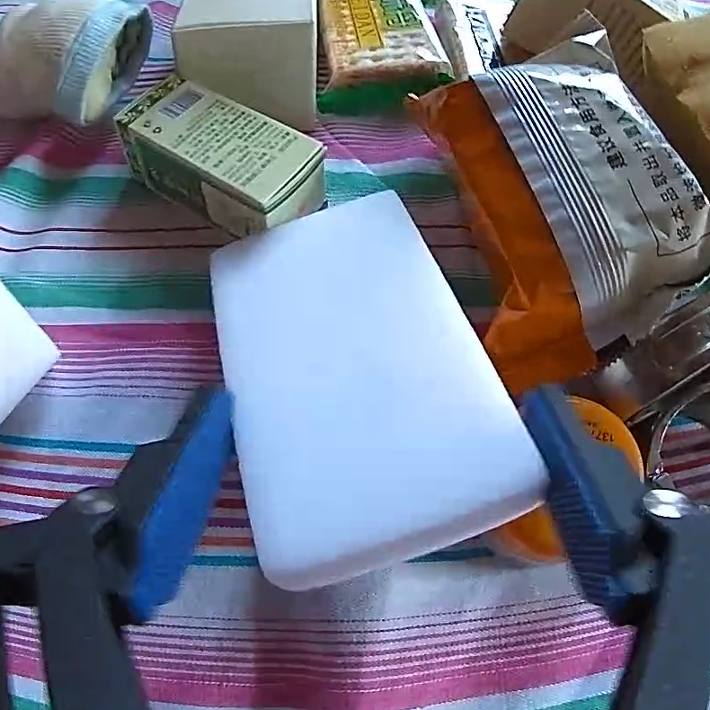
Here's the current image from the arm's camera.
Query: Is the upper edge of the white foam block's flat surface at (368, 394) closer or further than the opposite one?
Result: further
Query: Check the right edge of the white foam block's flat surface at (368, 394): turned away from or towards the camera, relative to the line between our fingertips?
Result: towards the camera
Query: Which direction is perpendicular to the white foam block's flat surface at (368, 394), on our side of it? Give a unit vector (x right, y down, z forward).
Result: x=-0.20, y=-0.55, z=-0.81
